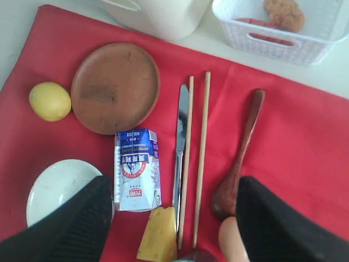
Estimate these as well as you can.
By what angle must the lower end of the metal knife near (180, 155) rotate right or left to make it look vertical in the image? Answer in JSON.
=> {"turn": "right", "degrees": 4}
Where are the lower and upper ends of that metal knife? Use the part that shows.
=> (174, 231) and (185, 84)
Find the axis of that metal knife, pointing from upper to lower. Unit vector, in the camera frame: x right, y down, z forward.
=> [-0.08, 0.98, -0.16]
